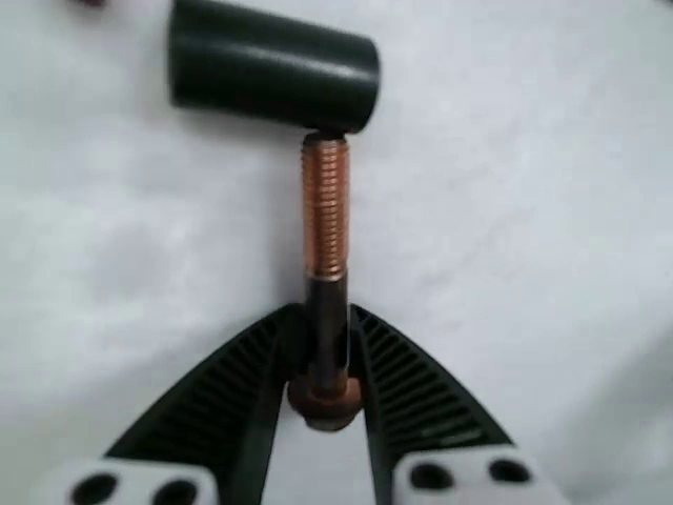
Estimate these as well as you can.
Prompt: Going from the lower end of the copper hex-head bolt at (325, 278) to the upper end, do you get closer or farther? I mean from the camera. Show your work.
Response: Ends: upper (326, 133); lower (325, 429)
Axis, lower to upper (right, down, forward): (0.01, -0.90, -0.43)
Result: closer

